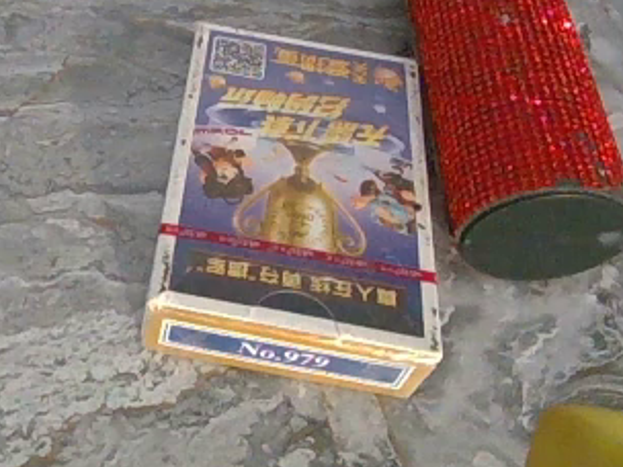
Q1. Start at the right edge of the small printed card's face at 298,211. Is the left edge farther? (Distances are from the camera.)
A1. No

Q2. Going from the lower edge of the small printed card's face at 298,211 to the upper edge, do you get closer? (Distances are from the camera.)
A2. No

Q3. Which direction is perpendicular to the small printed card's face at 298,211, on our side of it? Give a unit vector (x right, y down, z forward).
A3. [0.24, -0.56, -0.79]

